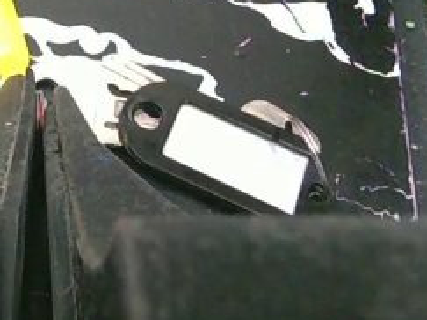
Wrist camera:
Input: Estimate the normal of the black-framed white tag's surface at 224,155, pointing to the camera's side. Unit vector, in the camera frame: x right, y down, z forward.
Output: (0.26, -0.42, -0.87)
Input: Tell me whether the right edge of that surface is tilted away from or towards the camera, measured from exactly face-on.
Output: Away from the camera
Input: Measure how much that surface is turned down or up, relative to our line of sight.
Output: Up by 26 deg
